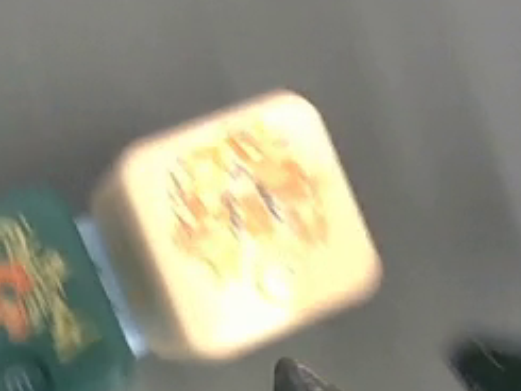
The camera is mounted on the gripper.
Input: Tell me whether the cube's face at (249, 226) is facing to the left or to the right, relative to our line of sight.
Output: to the right
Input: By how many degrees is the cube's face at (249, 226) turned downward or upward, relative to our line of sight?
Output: 9° upward
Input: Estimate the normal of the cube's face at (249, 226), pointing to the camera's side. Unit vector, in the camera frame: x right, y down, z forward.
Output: x=0.32, y=-0.19, z=-0.93
